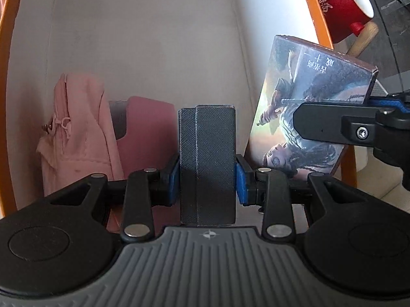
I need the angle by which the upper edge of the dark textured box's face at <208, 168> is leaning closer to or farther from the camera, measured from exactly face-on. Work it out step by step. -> Normal (right, down, forward): (0.02, 0.00, -1.00)
Result: 4° closer.
